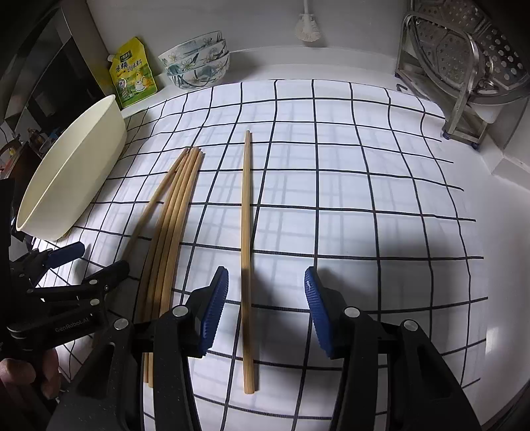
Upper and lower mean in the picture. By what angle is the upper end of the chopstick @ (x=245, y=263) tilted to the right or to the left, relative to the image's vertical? 0°
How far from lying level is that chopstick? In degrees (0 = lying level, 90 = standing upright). 0°
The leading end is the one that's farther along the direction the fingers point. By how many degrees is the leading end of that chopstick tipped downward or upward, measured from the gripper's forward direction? upward by 48°
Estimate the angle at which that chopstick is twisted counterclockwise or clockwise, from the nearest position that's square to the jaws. counterclockwise by 3°
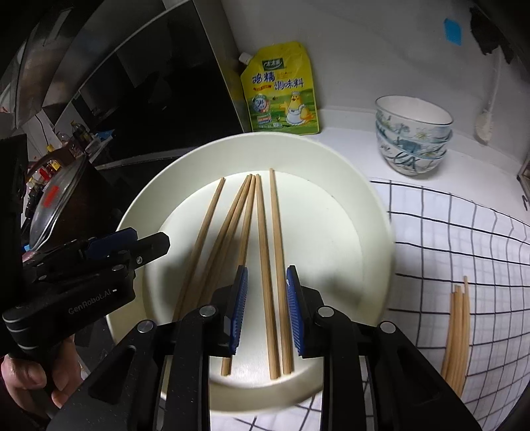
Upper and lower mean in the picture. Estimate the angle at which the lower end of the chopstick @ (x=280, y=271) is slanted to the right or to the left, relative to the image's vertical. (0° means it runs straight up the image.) to the right by 5°
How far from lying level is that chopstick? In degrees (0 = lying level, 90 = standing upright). 0°
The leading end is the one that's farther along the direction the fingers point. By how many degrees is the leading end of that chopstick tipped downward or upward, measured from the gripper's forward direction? upward by 42°
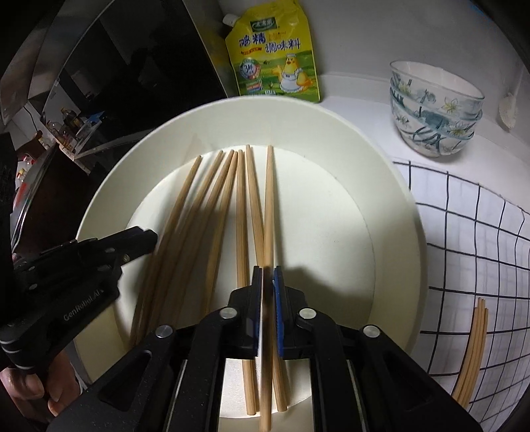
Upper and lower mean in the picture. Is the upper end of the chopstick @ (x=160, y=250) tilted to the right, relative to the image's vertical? yes
